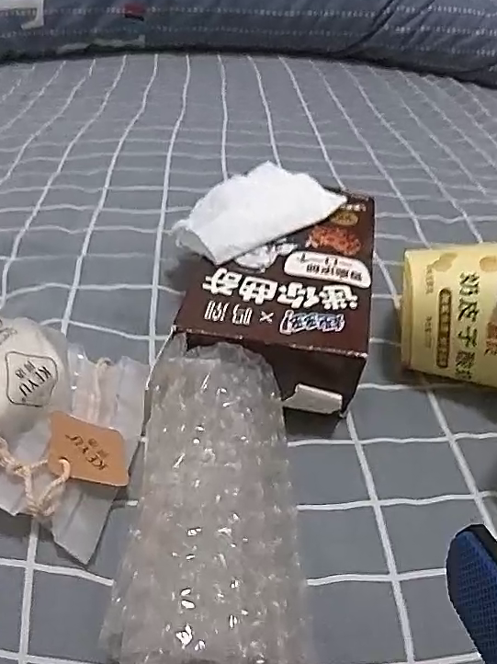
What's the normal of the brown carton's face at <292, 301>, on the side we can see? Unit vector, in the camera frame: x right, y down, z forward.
x=0.01, y=-0.71, z=-0.70
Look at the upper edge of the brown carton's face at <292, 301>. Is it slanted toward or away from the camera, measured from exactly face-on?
Away from the camera
